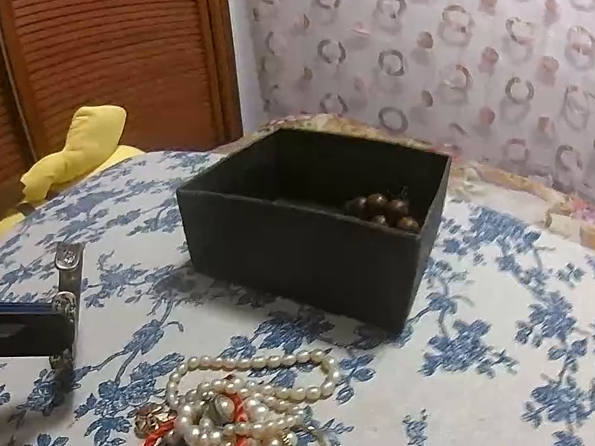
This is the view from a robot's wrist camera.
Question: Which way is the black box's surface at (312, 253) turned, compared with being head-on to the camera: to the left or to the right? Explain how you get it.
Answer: Normal (right, down, forward): (-0.42, 0.47, -0.78)
Result: left

